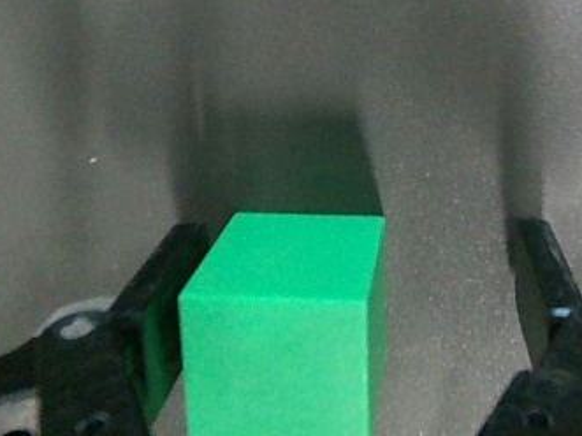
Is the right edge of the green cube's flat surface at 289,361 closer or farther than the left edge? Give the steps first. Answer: Normal (right, down, forward): (-0.17, 0.36, -0.92)
Result: closer
